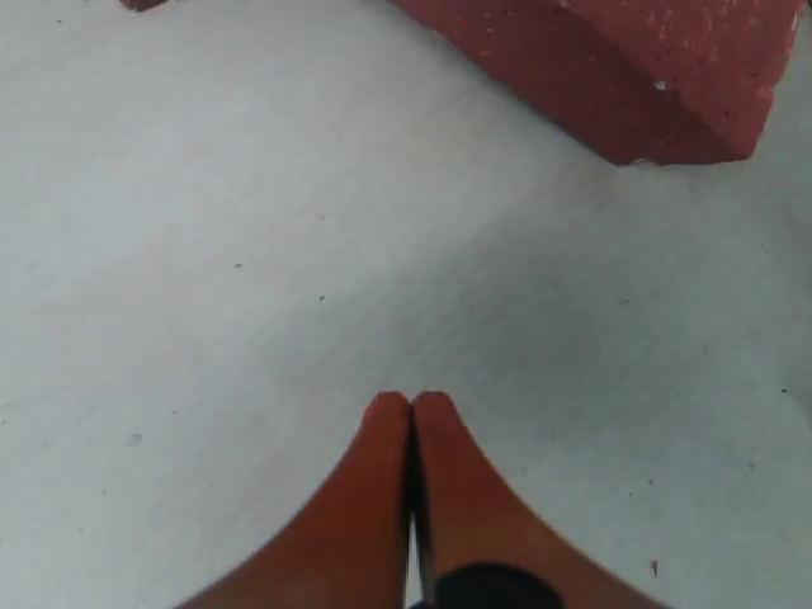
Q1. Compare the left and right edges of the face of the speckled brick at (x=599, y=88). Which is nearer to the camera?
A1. Right.

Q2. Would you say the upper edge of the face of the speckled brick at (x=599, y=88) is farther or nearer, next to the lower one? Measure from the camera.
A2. Nearer.

